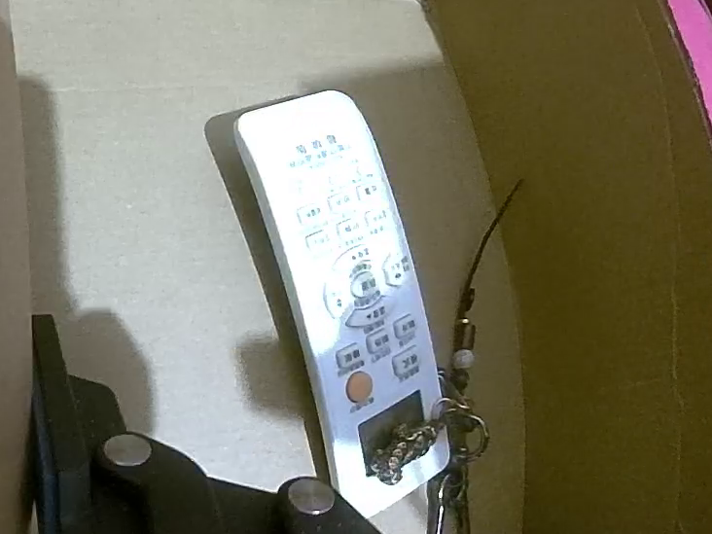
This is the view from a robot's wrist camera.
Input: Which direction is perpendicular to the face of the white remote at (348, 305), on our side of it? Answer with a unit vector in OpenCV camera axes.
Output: (0.56, -0.09, -0.82)
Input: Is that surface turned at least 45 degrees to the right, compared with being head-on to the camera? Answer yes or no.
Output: no
